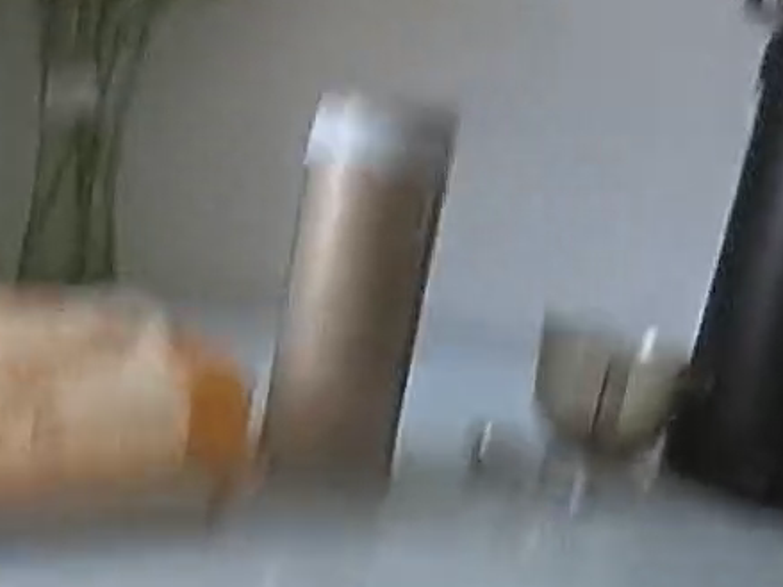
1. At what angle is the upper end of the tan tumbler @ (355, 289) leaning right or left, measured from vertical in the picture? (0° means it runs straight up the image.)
right by 10°
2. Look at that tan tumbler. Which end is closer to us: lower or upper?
upper
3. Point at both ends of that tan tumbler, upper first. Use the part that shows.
(390, 99) and (321, 481)
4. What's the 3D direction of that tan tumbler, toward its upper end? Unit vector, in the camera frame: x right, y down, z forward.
x=0.18, y=-0.97, z=-0.13
